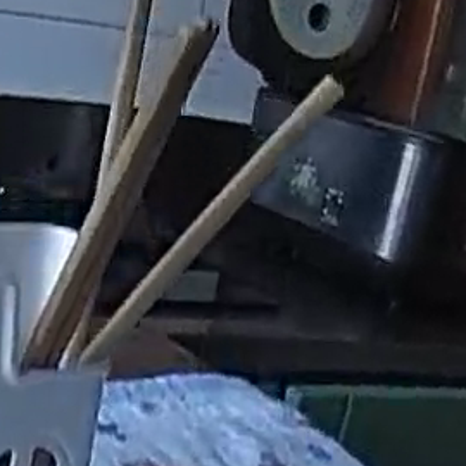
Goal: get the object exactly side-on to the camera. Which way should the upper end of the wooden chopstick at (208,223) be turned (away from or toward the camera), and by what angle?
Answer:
Turn it away from the camera by 19 deg
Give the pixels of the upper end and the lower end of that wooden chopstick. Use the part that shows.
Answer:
(337,81) and (81,370)
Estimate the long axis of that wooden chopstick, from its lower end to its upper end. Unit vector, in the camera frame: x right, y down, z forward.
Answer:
x=0.63, y=-0.71, z=-0.31
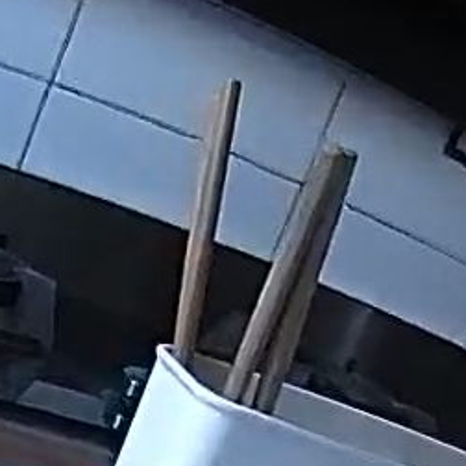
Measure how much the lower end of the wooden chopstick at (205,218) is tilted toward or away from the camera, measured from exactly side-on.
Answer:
Toward by 4 deg
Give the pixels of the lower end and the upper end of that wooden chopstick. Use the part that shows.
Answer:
(180,361) and (227,77)
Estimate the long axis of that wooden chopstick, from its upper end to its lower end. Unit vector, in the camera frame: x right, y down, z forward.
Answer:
x=-0.19, y=0.98, z=-0.06
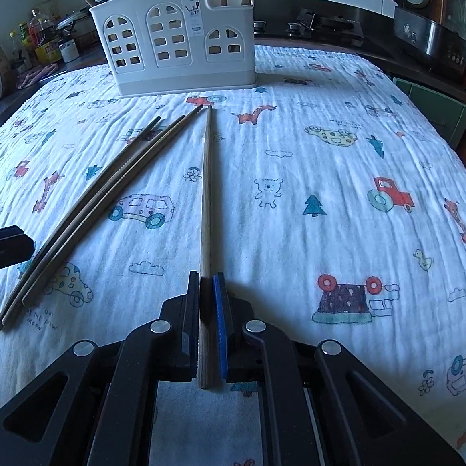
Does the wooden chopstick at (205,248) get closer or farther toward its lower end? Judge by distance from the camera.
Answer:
Closer
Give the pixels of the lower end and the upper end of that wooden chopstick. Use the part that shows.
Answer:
(203,388) and (207,106)
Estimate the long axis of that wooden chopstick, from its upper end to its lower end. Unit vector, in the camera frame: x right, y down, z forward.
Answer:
x=0.05, y=0.84, z=-0.55
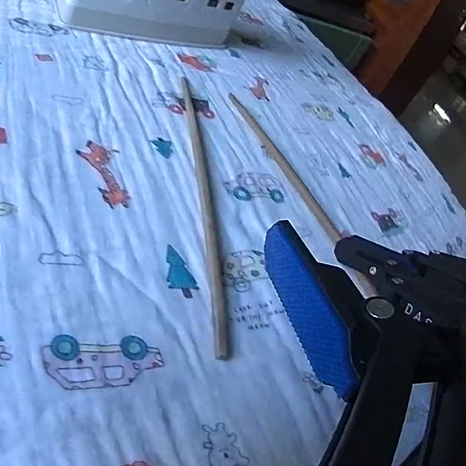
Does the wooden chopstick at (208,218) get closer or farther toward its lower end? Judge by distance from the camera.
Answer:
Closer
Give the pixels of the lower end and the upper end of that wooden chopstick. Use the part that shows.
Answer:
(224,359) and (185,76)
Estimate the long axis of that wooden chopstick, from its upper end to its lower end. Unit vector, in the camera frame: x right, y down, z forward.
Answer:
x=0.16, y=0.83, z=-0.54
